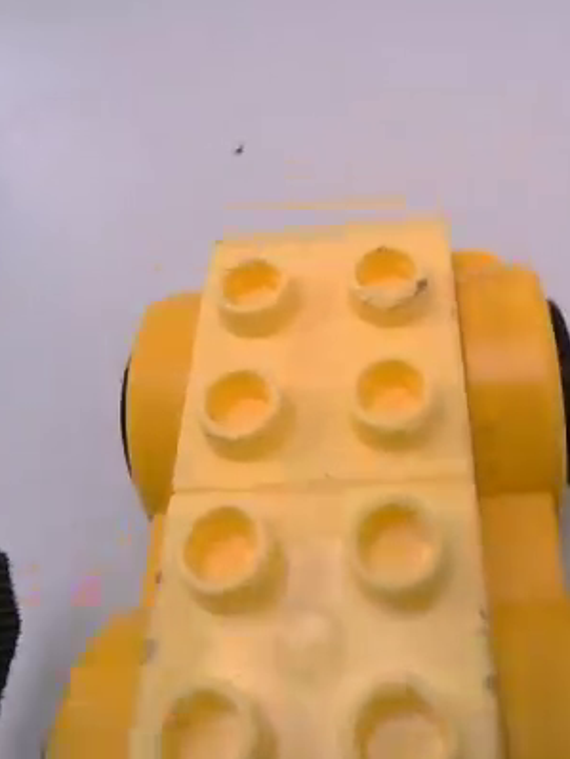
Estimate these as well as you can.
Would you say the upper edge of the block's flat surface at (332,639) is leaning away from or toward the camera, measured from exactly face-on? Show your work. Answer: Normal (right, down, forward): [-0.19, -0.55, -0.81]
Result: Away.
